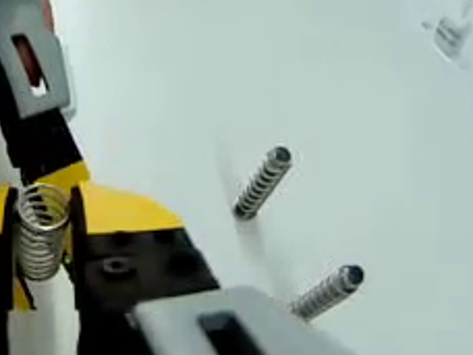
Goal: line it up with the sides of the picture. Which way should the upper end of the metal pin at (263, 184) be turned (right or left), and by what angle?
Turn it left by 36°
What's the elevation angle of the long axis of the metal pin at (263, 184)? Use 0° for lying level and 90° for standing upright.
89°
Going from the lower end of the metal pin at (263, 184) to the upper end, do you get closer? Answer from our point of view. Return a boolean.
True
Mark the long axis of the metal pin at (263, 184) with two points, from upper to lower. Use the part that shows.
(287, 149) and (237, 217)
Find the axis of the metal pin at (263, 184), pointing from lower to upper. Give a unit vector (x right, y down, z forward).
(0.34, -0.54, -0.77)
